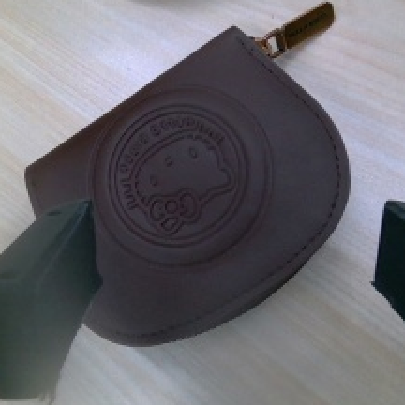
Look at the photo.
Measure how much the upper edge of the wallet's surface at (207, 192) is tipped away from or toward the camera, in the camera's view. Away from the camera by 11°
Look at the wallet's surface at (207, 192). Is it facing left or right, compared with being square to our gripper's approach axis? Left
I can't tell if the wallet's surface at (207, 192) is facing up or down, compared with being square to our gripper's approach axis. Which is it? Up
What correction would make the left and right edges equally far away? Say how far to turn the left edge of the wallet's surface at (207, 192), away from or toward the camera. Turn it toward the camera by 11°
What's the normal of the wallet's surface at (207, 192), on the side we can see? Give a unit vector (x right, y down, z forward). (-0.20, -0.15, -0.97)
